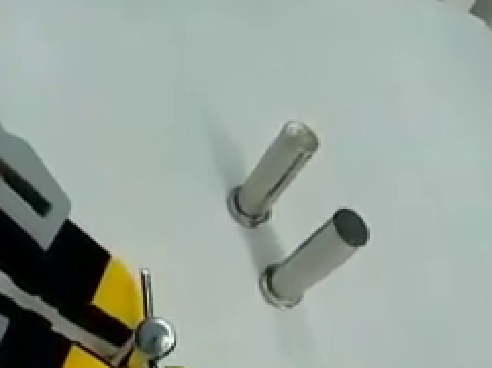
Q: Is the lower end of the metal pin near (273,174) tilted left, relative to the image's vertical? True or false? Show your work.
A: Ends: lower (237,220); upper (308,127)
Result: True.
